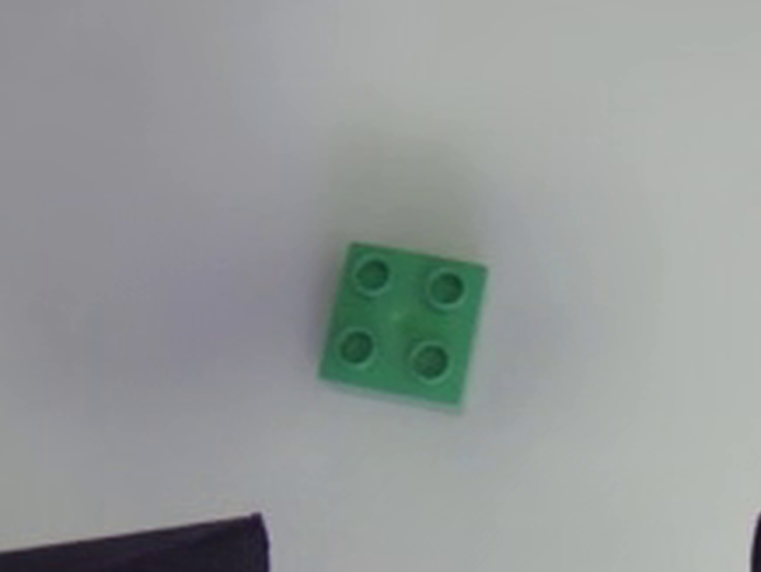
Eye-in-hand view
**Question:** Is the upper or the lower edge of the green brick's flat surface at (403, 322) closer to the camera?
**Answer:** lower

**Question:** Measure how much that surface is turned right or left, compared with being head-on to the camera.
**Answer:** left by 4°

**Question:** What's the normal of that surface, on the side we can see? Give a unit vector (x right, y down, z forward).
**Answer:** [-0.10, -0.25, -0.96]

